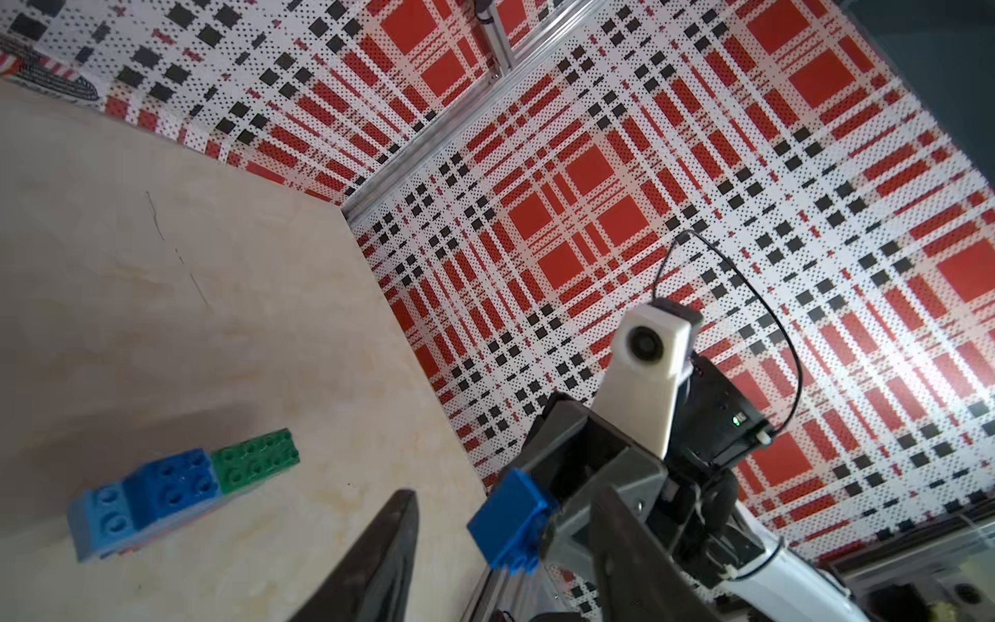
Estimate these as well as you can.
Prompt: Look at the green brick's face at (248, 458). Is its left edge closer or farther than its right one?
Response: Closer.

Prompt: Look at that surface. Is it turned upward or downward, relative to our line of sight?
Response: Up.

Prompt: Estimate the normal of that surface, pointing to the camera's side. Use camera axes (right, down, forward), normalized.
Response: x=0.80, y=-0.55, z=-0.25

